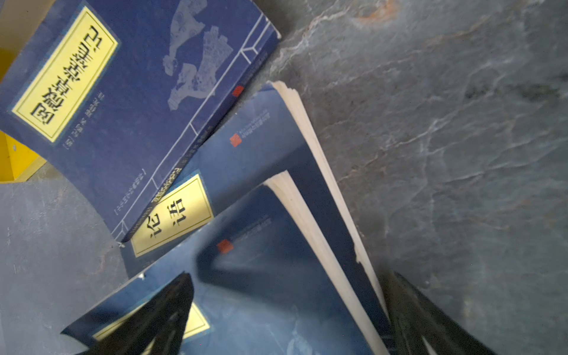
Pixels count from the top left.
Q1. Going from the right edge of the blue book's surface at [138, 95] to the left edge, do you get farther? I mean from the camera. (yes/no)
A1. yes

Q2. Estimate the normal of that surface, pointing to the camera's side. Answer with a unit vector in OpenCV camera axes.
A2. [-0.28, 0.18, -0.94]

